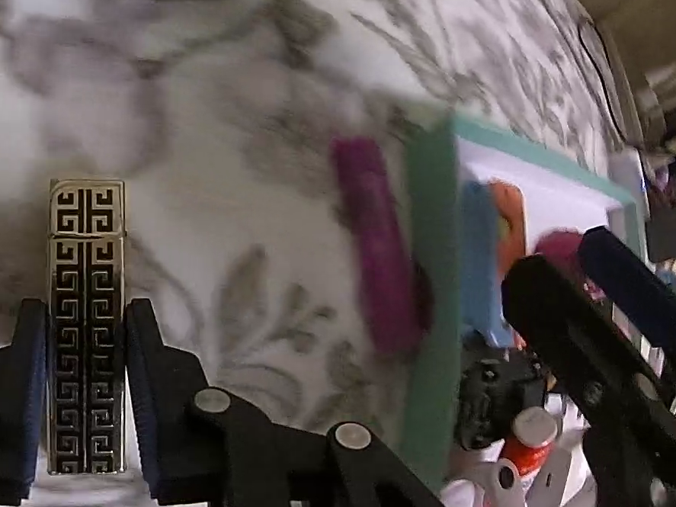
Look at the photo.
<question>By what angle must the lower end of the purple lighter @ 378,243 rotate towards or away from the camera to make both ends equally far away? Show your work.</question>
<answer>Ends: lower 395,354; upper 351,133
Axis, upper to lower (right, down, forward): (0.22, 0.98, 0.03)
Result: turn it 2 degrees towards the camera</answer>
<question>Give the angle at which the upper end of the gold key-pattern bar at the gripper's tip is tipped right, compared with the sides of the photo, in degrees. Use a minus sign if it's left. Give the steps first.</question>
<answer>Ends: upper 86,180; lower 86,473
Result: 0</answer>
